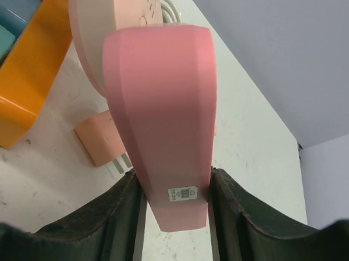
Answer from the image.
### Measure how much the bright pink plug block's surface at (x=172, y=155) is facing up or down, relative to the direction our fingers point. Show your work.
Normal (right, down, forward): [0.05, 0.82, -0.58]
Fingers: [0.01, -0.75, 0.66]
Result: 6° down

